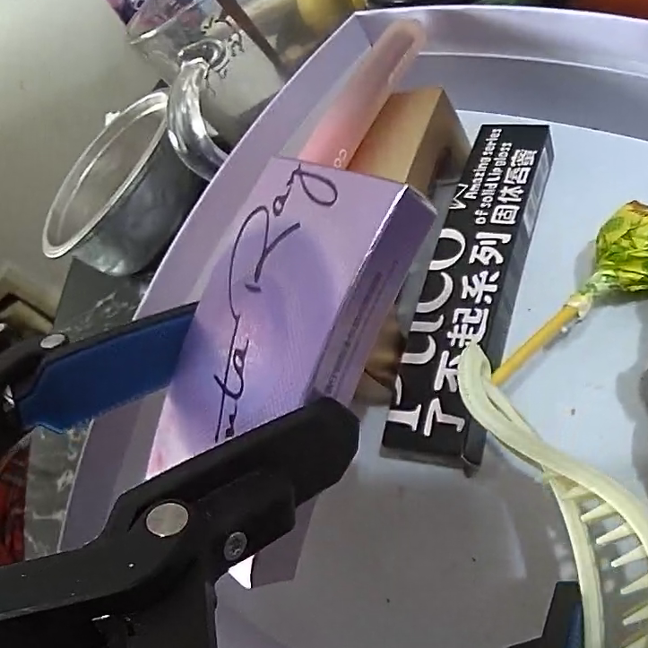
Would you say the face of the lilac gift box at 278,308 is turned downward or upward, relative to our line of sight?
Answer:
Up.
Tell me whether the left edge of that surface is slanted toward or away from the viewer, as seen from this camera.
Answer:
Away.
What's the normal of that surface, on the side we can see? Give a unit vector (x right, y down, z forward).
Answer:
[-0.63, -0.24, -0.74]
